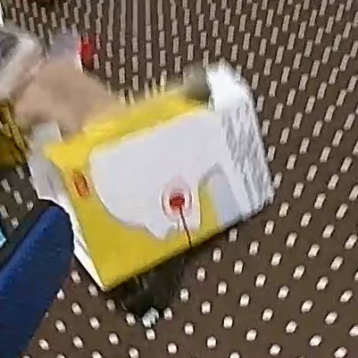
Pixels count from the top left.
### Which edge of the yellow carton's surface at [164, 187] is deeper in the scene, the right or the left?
right

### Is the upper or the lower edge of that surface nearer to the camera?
upper

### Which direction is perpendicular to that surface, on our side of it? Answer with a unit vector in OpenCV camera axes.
(0.52, 0.12, -0.85)

